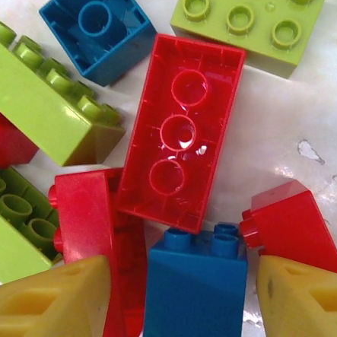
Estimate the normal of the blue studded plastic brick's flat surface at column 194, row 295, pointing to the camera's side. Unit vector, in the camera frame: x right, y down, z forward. x=-0.23, y=0.01, z=-0.97
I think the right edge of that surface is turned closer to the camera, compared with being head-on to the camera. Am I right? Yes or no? yes
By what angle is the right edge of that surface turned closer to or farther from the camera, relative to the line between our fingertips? 11 degrees closer
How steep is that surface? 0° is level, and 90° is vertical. 2 degrees
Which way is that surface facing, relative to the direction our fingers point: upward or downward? up
